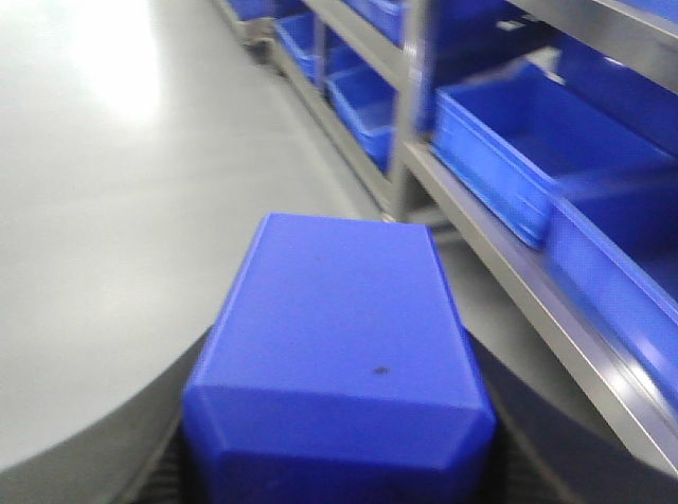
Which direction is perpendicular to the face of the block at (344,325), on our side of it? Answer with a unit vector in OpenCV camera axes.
(0.06, -0.87, -0.49)

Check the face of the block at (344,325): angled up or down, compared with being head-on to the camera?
up

